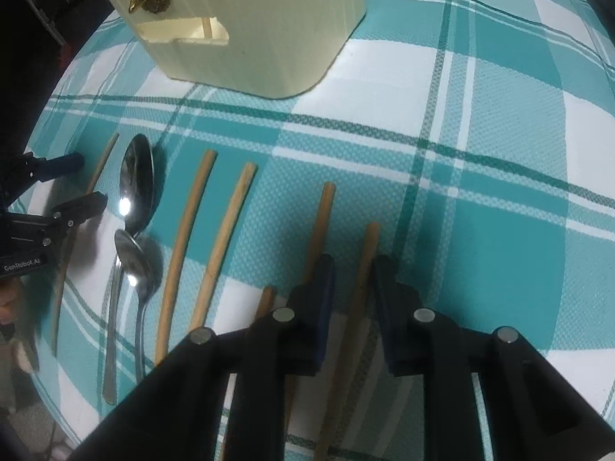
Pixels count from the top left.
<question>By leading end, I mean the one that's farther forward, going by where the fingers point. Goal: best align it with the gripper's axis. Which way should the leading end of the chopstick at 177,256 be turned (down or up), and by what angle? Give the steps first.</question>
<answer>Ends: upper 212,149; lower 160,366
Axis, lower to upper (right, down, forward): [0.24, -0.96, 0.14]
Fingers: [0.15, -0.40, 0.91]
Result: Turn it 56° down</answer>
